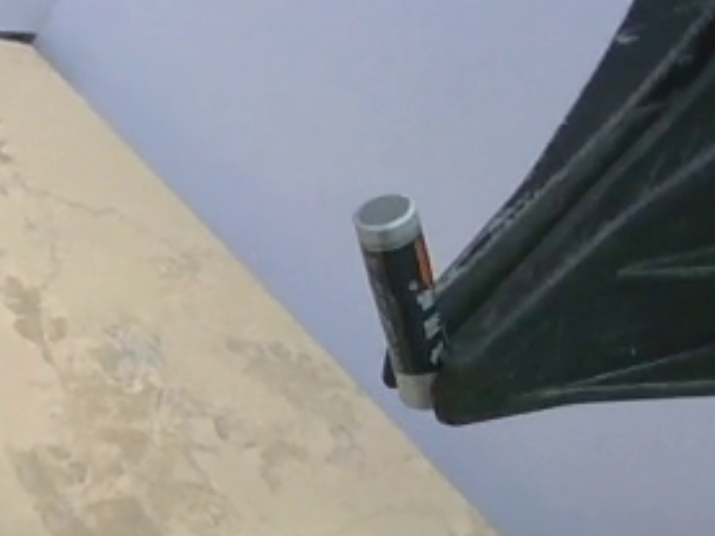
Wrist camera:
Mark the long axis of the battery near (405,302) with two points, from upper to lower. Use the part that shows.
(383,195) and (428,407)
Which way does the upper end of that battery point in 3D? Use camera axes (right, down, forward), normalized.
x=-0.20, y=-0.77, z=-0.60
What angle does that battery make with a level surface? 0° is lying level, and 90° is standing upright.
37°.
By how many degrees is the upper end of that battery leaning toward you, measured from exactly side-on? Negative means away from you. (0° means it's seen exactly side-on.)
40
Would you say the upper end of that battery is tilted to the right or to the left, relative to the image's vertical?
Left.
